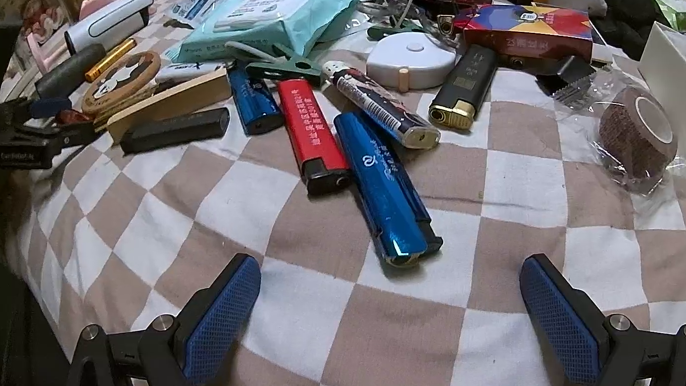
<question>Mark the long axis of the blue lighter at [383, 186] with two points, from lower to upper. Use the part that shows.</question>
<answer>[418, 262] and [349, 110]</answer>
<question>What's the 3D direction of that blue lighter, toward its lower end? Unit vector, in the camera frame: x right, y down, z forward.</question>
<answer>[0.25, 0.75, -0.61]</answer>
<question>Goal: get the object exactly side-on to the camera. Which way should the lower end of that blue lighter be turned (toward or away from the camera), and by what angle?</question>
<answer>Turn it 39 deg away from the camera</answer>
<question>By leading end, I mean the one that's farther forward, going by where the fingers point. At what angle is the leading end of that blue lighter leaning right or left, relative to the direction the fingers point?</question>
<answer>24 deg left</answer>
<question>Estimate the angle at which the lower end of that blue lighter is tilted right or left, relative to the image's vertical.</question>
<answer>24 deg right</answer>
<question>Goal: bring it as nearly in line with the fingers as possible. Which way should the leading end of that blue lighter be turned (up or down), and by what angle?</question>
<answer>Turn it 34 deg down</answer>
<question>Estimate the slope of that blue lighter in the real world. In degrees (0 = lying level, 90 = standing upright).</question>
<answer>0 deg</answer>
